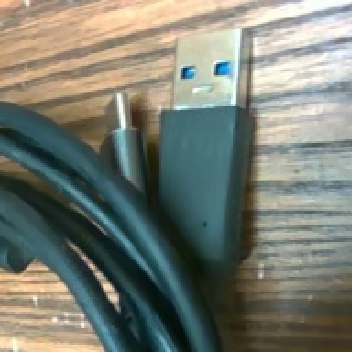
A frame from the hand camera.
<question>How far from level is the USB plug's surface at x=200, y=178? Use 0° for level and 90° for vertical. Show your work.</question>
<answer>Normal (right, down, forward): [-0.46, -0.06, -0.88]
Up: [-0.43, 0.06, -0.90]
Result: 7°.</answer>
